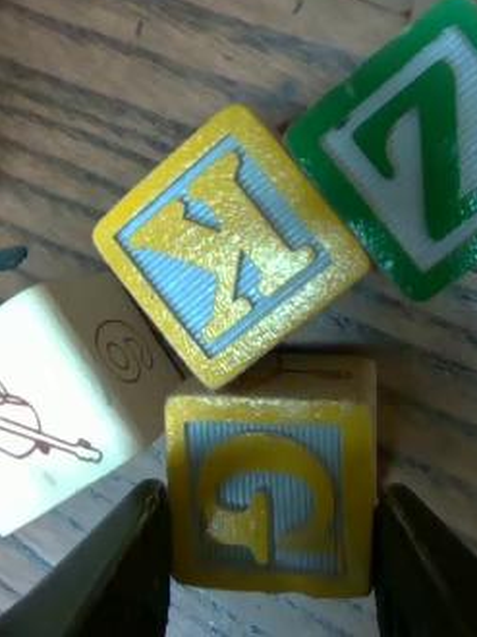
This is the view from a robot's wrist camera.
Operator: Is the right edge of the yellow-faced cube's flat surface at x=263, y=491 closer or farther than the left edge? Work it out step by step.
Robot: Normal (right, down, forward): (-0.20, 0.13, -0.97)
Result: closer
